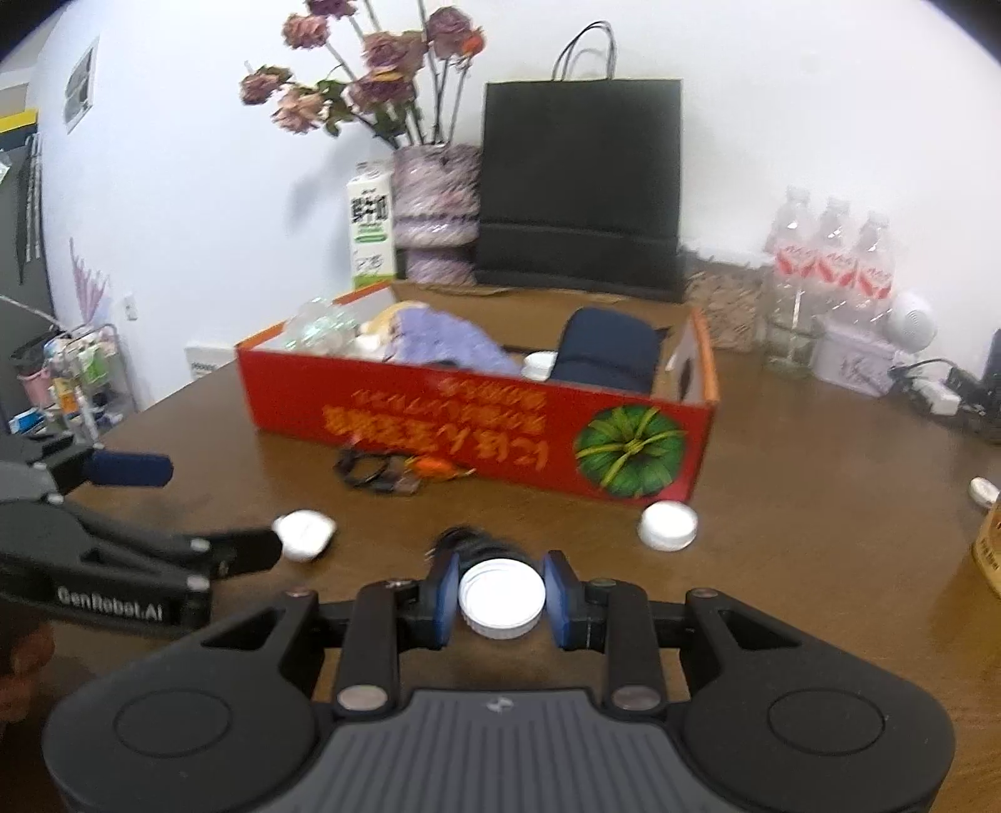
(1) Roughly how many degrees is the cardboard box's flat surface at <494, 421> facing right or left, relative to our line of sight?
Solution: 23° left
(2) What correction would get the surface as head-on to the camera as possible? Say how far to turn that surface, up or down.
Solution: turn it 31° up
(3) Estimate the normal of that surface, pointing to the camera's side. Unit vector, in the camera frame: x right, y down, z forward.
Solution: (-0.33, 0.45, -0.83)
